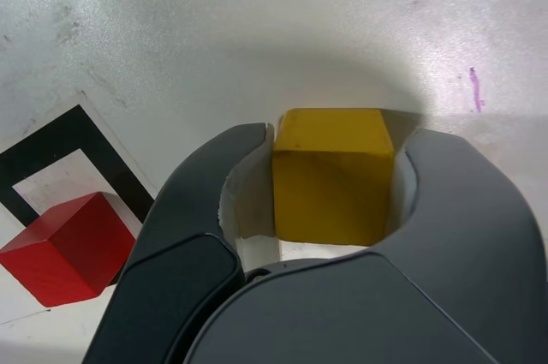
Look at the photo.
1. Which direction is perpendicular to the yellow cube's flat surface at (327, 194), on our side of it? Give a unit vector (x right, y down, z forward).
[-0.15, 0.43, -0.89]
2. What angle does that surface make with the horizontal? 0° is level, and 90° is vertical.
7 degrees
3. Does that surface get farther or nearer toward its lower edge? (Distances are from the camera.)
farther
